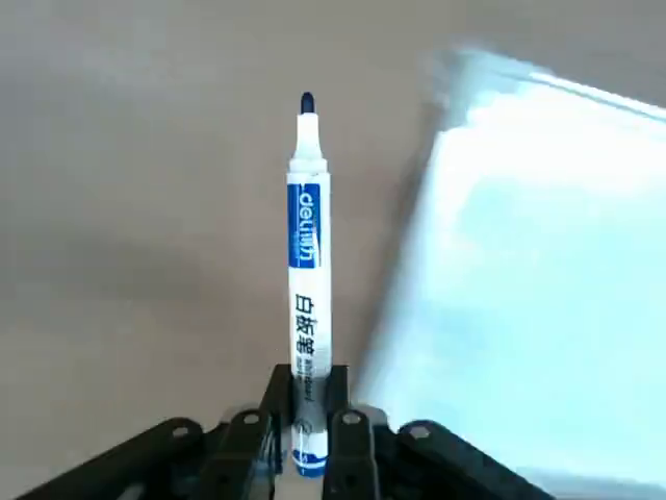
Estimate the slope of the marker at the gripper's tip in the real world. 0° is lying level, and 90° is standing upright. 10 deg
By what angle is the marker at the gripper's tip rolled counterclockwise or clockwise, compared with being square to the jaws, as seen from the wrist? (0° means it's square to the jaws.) 0 deg
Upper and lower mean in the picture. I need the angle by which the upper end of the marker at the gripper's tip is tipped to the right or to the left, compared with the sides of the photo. 1 deg left
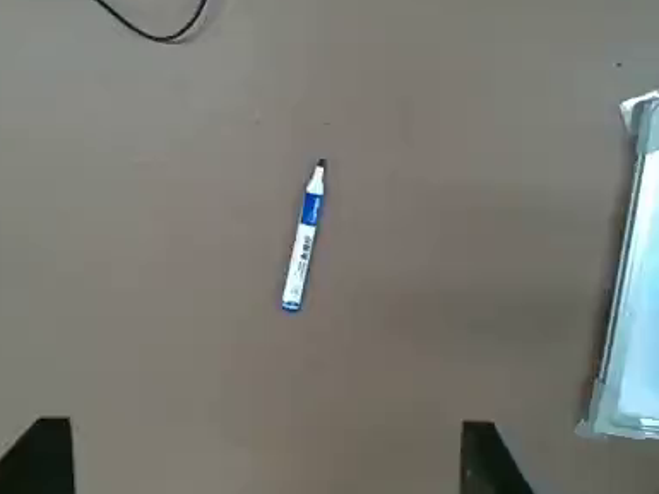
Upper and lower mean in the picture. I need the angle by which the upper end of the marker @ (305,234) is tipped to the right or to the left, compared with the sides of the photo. 12 deg right
